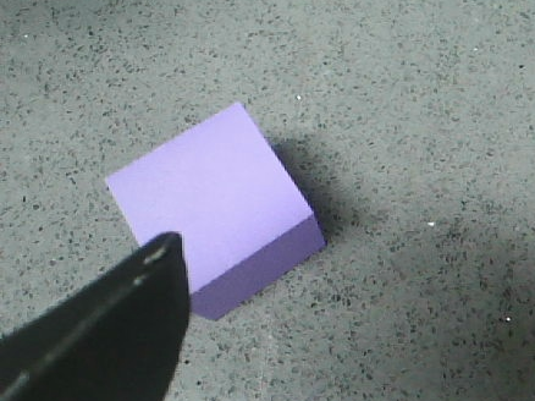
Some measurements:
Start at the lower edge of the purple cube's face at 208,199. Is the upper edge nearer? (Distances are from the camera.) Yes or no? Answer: no
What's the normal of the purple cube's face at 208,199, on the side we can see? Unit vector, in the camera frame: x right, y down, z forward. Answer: (-0.16, -0.26, -0.95)
